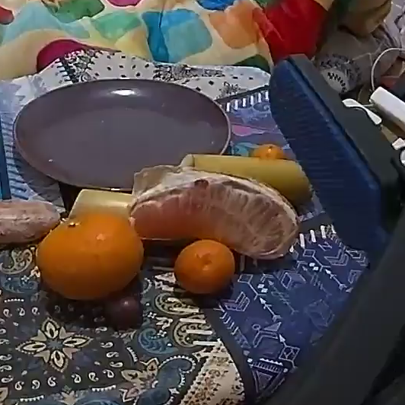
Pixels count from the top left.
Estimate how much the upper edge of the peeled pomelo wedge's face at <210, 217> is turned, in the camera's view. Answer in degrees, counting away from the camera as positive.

-13

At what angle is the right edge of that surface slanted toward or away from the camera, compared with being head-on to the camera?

Away by 5 degrees

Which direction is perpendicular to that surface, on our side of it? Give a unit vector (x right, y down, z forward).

[0.06, 0.19, -0.98]

